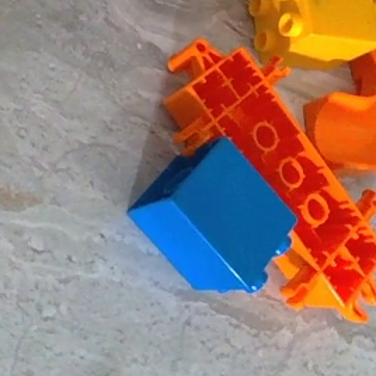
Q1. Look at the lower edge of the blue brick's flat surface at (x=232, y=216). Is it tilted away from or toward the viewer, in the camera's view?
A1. Toward

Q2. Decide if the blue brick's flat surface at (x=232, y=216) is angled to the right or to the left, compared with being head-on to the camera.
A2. Right

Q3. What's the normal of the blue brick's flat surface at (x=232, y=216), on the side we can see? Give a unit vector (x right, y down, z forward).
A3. x=0.51, y=-0.18, z=-0.84

